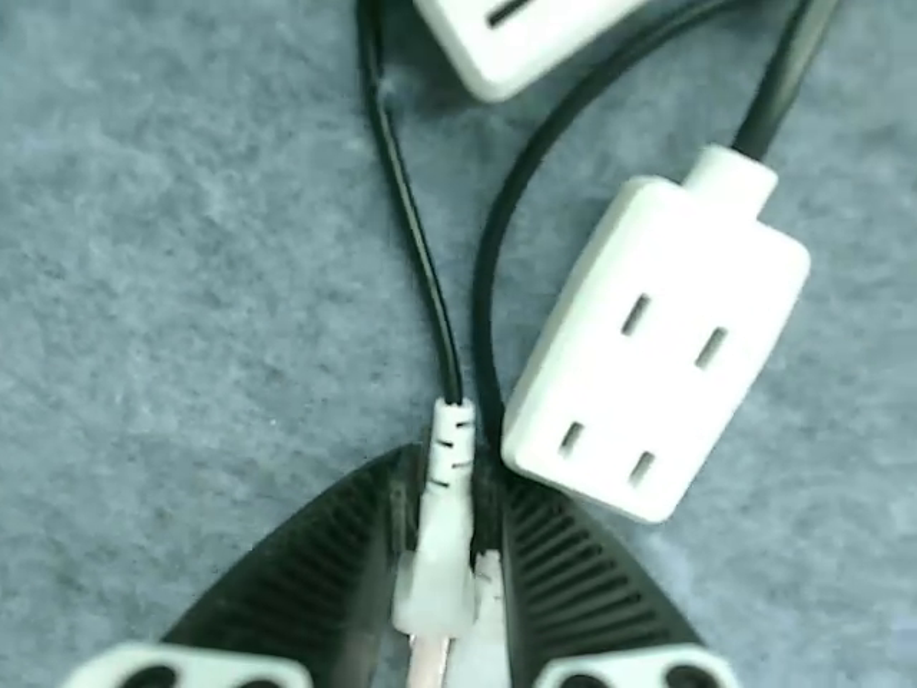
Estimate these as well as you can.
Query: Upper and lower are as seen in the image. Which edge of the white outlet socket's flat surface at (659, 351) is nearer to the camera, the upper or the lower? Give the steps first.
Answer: Normal (right, down, forward): (-0.04, 0.30, -0.95)
Result: Upper
